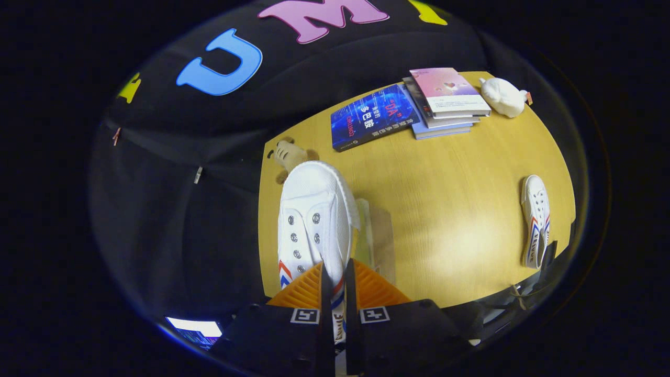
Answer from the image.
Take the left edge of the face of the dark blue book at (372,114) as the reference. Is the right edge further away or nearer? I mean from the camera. Nearer.
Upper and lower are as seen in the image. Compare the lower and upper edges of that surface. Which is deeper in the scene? The upper edge.
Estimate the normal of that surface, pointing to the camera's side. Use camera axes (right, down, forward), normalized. [-0.62, -0.25, -0.74]
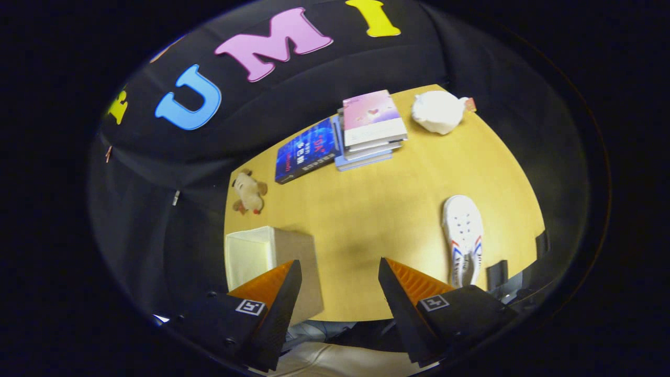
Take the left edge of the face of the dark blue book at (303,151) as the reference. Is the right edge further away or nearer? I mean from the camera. Nearer.
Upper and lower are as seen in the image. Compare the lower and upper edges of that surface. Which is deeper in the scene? The upper edge.
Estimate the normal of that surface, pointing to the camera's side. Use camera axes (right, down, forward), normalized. [-0.55, -0.33, -0.77]
